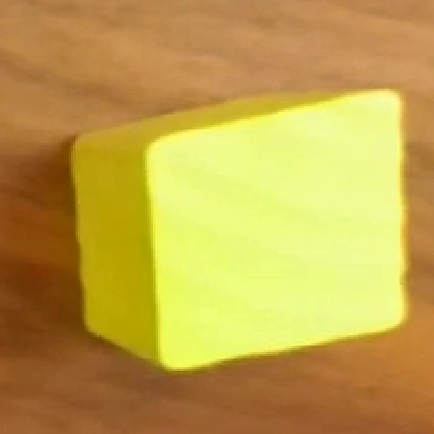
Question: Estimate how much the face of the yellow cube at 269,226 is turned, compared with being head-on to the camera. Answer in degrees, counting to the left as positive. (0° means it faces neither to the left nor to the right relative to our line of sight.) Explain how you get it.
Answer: Normal (right, down, forward): x=0.34, y=0.11, z=-0.93
Result: -22

